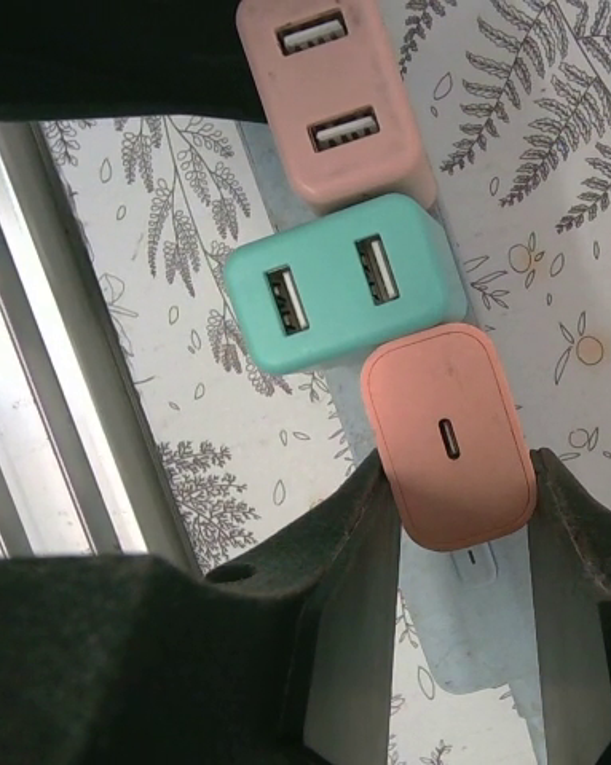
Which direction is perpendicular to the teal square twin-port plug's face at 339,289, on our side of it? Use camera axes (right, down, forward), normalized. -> (-0.33, 0.11, -0.94)
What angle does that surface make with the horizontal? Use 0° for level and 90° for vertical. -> 1°
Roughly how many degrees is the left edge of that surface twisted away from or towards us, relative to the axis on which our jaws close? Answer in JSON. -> {"direction": "away", "degrees": 4}
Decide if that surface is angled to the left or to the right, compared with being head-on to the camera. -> left
